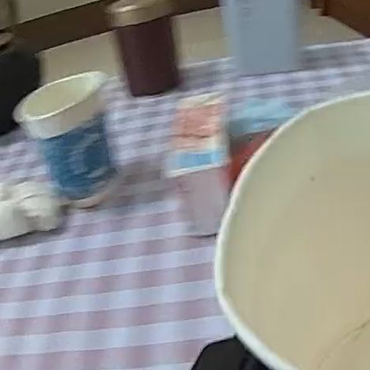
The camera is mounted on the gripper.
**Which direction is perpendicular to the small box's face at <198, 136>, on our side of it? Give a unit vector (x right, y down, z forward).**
(-0.22, -0.80, -0.55)

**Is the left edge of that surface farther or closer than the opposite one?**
farther

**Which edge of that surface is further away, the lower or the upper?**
upper

